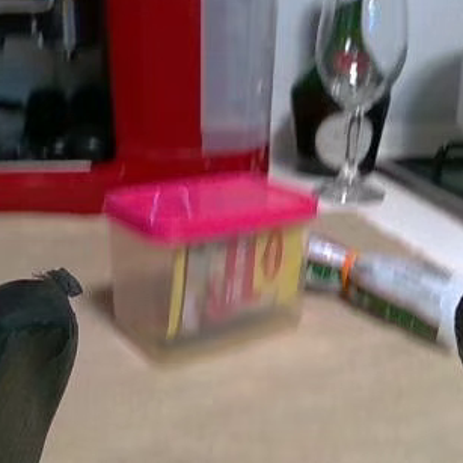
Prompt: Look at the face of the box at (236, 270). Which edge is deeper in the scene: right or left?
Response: Right.

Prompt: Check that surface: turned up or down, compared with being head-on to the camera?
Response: Down.

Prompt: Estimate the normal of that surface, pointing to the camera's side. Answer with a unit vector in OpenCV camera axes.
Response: [0.54, 0.36, -0.76]

